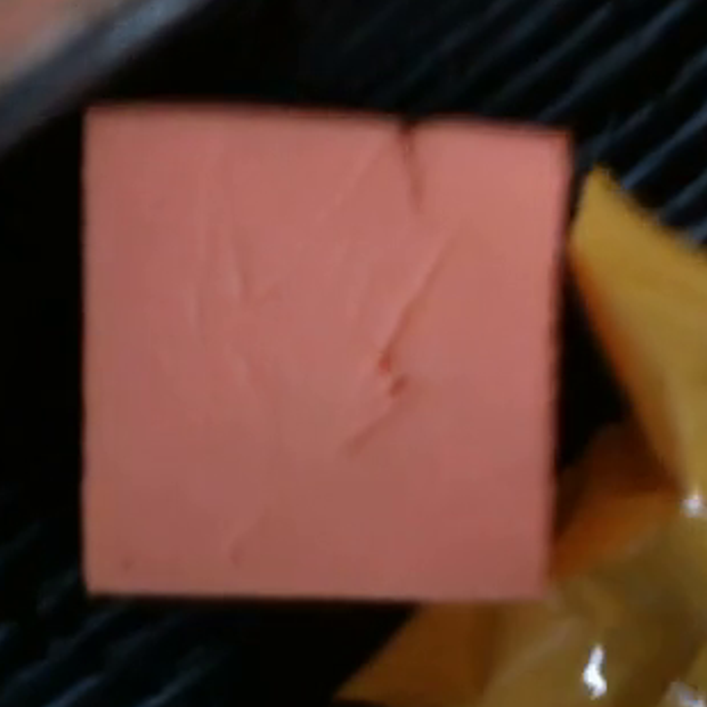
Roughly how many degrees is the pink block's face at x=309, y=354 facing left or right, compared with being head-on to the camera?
Right by 4 degrees

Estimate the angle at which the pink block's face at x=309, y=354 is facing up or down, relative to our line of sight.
Down by 1 degree

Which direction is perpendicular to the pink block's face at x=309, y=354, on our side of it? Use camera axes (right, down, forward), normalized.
(0.10, 0.01, -0.99)

